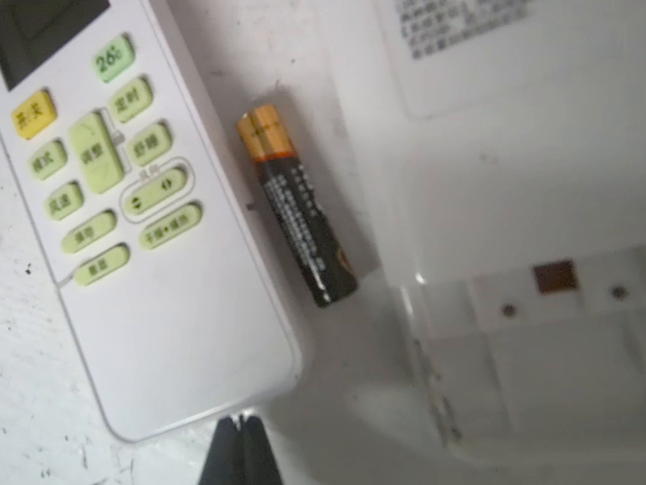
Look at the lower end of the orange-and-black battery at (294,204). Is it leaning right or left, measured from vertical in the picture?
Right
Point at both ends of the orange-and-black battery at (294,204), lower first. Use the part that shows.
(339,301) and (251,109)
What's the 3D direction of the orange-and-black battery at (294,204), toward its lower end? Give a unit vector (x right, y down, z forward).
(0.43, 0.90, 0.06)
